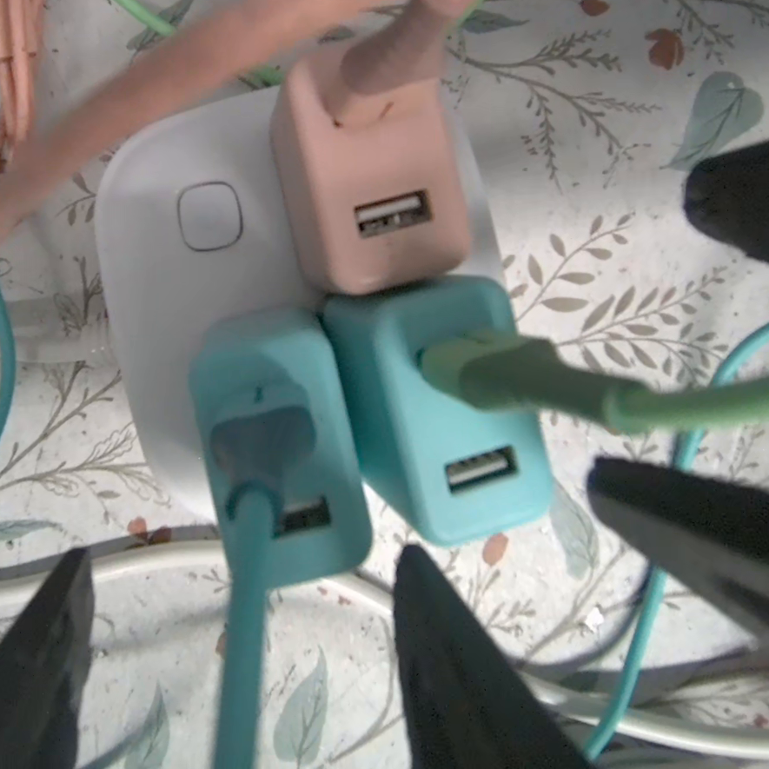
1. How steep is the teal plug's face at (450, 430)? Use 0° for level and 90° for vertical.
5 degrees
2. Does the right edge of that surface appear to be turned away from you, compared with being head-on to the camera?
Yes
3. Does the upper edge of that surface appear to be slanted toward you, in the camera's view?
Yes
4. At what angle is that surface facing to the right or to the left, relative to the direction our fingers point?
To the right by 5 degrees
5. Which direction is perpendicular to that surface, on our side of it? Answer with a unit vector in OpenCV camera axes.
x=0.32, y=0.19, z=-0.93
